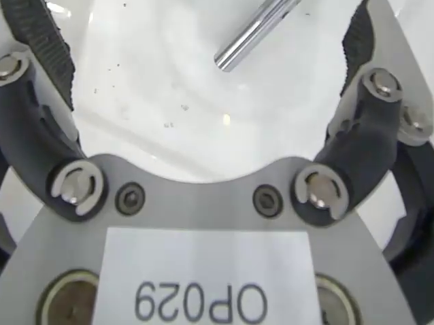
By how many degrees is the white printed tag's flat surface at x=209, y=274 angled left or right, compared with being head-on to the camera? Right by 2 degrees.
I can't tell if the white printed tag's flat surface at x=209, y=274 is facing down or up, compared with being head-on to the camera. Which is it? Up.
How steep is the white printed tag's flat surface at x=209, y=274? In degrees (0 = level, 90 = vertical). 75 degrees.
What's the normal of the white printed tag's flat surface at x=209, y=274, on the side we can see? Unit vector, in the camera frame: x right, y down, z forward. [0.04, -0.48, -0.87]
